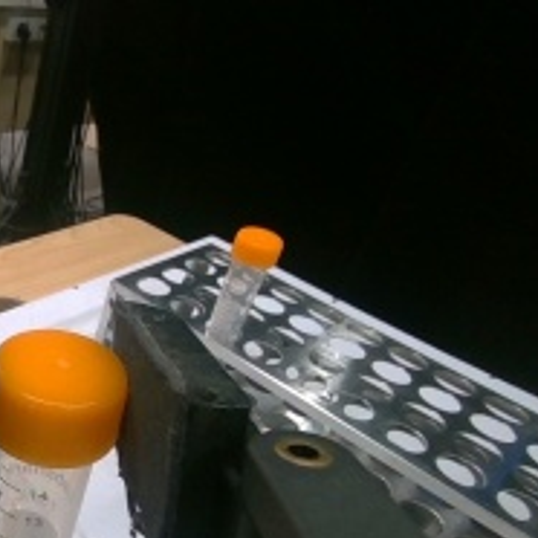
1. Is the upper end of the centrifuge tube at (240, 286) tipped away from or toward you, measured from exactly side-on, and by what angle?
30° toward me
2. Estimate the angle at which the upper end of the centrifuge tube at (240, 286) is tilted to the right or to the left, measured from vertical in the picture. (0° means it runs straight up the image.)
23° to the right
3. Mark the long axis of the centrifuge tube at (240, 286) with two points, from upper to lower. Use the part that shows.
(265, 229) and (216, 342)
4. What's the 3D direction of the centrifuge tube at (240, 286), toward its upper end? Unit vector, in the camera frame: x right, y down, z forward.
x=0.33, y=-0.82, z=-0.47
